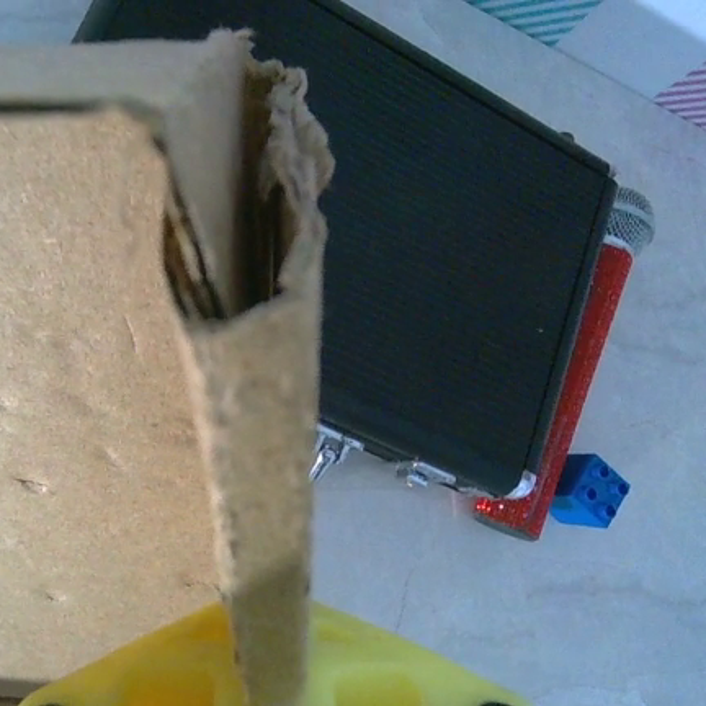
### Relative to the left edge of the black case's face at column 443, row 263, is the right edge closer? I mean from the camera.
No

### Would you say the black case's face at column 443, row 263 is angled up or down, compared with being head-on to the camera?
Up

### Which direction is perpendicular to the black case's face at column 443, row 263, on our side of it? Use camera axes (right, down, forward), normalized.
x=0.40, y=-0.16, z=-0.90

